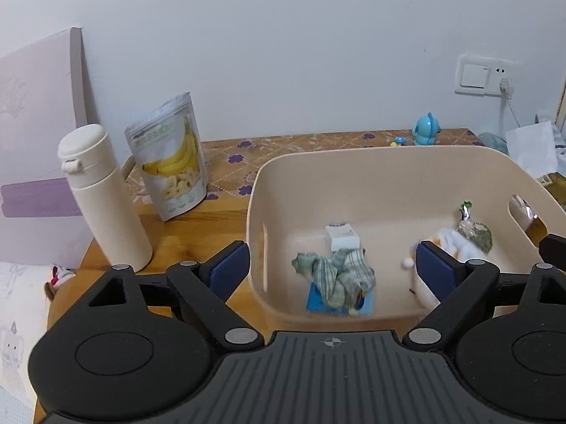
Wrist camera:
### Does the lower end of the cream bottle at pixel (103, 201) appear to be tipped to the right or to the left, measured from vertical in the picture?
Right.

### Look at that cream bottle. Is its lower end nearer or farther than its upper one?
Farther.

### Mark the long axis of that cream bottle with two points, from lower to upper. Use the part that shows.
(137, 271) and (77, 128)

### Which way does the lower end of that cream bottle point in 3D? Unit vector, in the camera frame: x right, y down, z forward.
[0.05, 0.76, 0.65]

